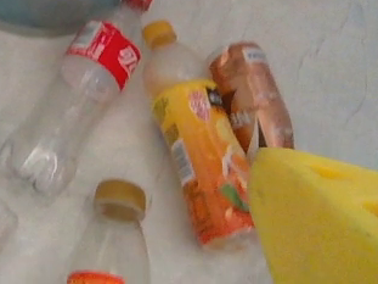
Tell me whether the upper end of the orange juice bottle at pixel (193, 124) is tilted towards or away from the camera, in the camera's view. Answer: away
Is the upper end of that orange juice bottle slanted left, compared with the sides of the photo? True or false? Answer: true
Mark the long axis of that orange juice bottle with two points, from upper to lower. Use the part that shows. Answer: (156, 21) and (236, 243)
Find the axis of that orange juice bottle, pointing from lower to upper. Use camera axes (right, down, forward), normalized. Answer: [-0.27, -0.87, 0.40]
